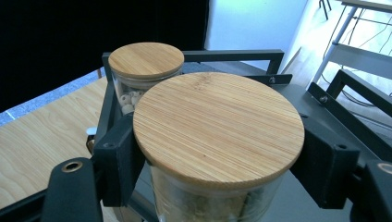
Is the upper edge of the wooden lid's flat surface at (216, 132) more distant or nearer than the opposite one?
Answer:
More distant.
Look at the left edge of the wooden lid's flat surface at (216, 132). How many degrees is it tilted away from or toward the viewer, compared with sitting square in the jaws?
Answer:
Toward by 1 degree.
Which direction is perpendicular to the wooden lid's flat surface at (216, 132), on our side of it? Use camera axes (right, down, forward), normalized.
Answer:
(0.02, -0.74, -0.68)
